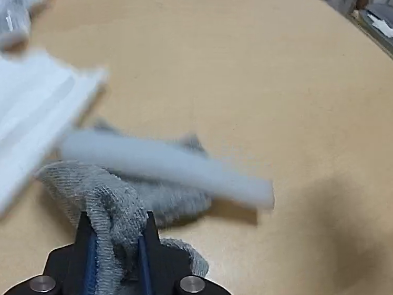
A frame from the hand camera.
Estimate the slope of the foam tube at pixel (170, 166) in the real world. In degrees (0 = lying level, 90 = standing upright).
2 degrees
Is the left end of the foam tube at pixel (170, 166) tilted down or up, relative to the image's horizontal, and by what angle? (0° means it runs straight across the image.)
up by 15 degrees
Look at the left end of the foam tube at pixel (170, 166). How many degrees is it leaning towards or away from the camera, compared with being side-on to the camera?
towards by 4 degrees
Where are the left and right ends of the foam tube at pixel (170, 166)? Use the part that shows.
(63, 136) and (276, 195)
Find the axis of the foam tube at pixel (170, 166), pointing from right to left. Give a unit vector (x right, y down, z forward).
x=-0.96, y=-0.26, z=-0.12
